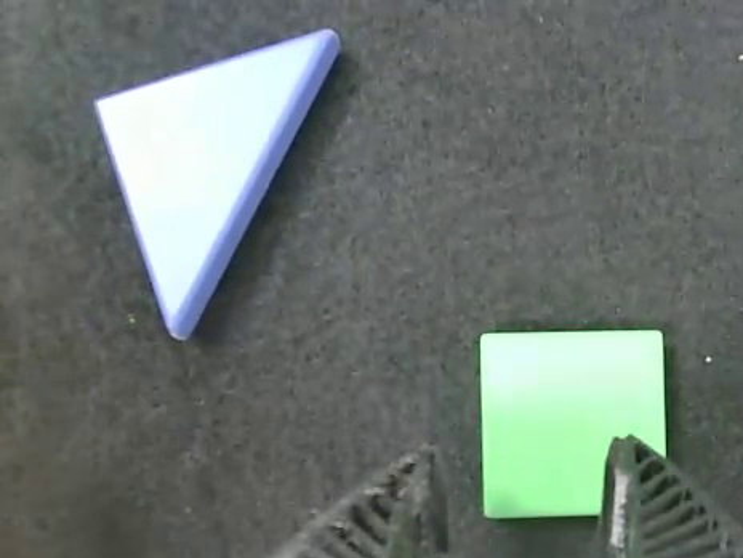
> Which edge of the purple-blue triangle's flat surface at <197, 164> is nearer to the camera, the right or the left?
the right edge
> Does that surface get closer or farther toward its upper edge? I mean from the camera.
farther
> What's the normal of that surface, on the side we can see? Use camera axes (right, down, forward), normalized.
(-0.13, -0.14, -0.98)
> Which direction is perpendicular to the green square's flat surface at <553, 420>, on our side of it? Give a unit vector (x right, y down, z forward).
(-0.15, -0.17, -0.97)
